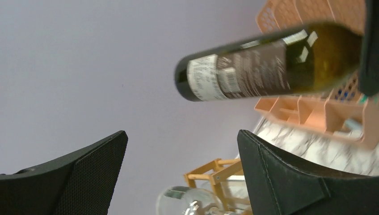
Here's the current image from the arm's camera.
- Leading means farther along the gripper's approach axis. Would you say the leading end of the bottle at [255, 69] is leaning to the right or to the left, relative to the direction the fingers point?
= to the left
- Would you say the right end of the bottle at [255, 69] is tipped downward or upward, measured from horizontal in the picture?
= upward
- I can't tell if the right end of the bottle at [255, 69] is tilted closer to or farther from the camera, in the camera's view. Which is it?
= closer to the camera
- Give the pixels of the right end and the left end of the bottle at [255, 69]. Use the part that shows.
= [362, 49] and [175, 84]
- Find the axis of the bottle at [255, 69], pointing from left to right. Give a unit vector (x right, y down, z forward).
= (0.79, -0.07, -0.60)
